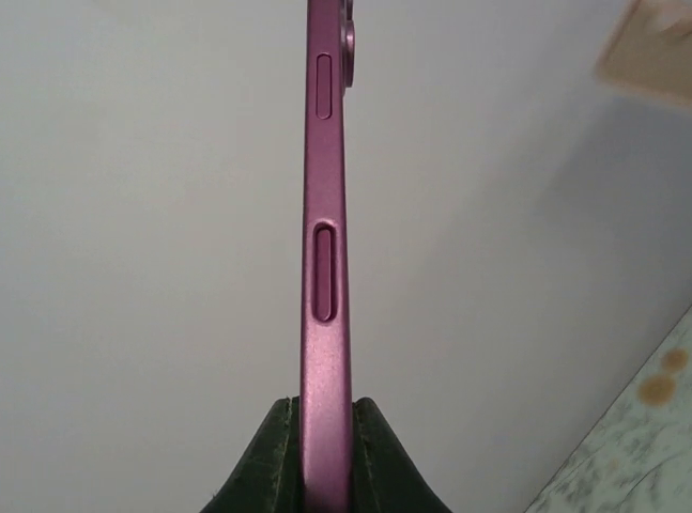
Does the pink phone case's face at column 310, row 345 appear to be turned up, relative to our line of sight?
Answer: yep
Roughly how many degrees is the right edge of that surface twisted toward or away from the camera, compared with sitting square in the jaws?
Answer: away by 2 deg
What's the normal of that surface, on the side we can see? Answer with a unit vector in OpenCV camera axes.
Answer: x=0.07, y=-0.38, z=-0.92
